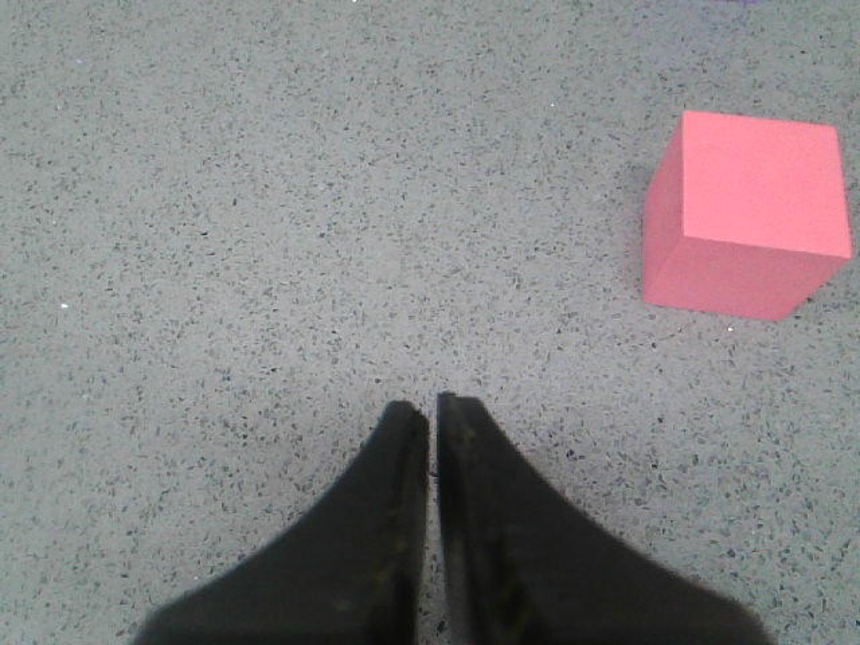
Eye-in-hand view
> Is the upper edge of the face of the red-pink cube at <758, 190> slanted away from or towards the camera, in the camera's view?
away from the camera
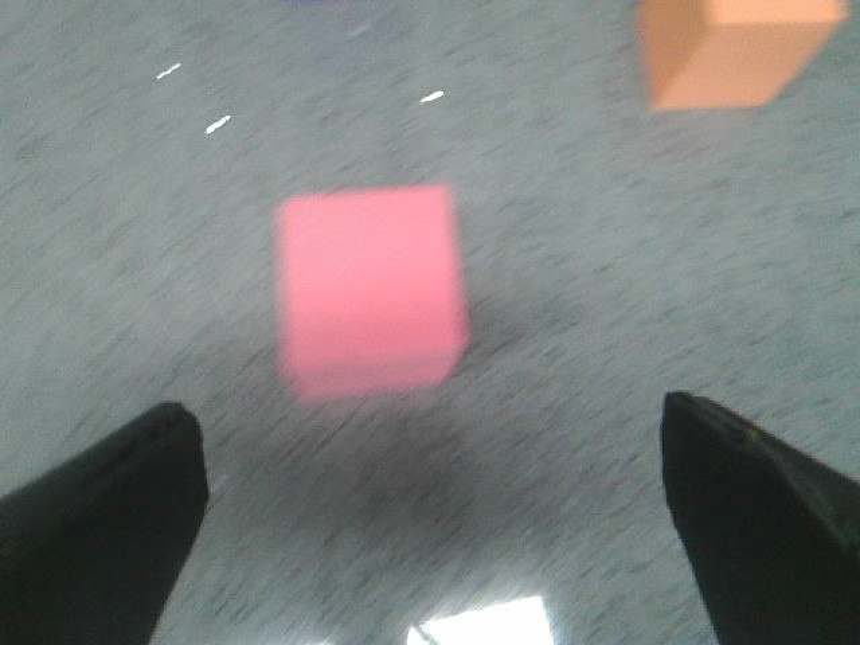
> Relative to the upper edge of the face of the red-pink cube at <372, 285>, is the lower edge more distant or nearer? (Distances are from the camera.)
nearer
